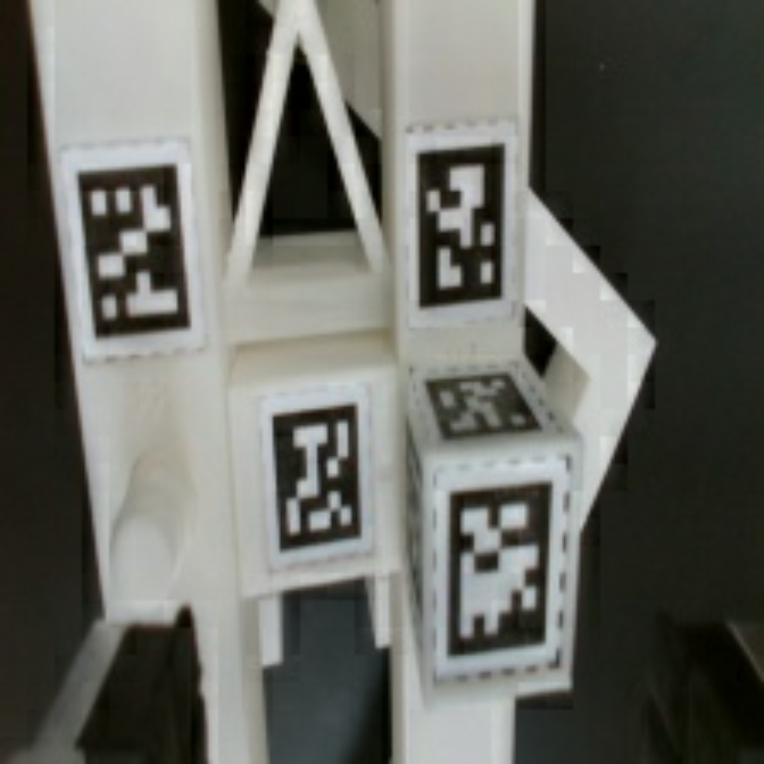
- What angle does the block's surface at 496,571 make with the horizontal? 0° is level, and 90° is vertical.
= 1°
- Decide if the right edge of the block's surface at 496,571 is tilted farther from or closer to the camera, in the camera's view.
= farther
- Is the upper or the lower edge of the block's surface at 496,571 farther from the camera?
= lower
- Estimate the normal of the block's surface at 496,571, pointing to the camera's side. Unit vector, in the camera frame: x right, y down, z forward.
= (0.12, 0.31, -0.94)
